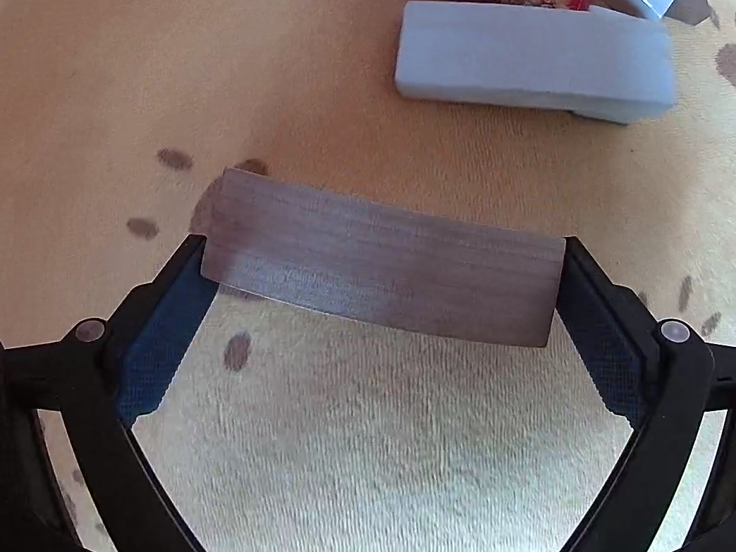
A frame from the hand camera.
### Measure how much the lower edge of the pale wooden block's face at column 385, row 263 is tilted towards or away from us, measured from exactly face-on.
3 degrees away.

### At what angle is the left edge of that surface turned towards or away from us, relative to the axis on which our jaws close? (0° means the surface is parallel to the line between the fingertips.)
1 degree away.

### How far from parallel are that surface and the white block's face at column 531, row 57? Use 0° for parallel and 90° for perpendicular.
13 degrees.

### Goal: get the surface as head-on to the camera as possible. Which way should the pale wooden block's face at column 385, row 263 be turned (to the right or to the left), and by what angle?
0 degrees.

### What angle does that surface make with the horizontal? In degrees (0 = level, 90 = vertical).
6 degrees.

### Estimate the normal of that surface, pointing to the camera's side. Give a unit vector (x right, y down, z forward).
x=-0.03, y=0.07, z=-1.00

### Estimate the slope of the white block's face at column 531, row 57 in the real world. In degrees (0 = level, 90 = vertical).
19 degrees.

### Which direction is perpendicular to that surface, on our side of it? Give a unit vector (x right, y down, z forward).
x=-0.25, y=0.11, z=-0.96

